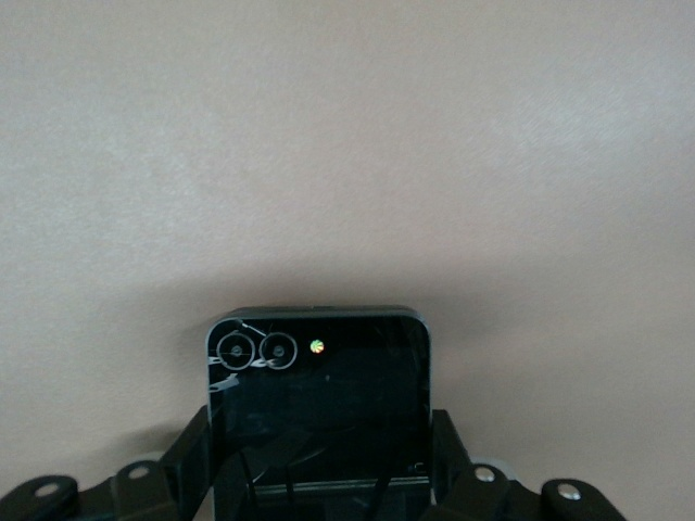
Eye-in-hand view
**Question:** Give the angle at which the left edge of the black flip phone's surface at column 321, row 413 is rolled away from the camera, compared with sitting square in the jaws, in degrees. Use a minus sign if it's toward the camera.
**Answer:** -5

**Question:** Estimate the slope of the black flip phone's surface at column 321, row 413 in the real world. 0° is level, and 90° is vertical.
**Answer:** 7°

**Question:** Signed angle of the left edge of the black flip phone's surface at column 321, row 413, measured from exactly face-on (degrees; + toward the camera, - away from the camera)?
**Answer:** 1

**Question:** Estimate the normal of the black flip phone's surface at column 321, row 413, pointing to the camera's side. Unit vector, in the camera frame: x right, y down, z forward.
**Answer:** [0.08, 0.05, -1.00]

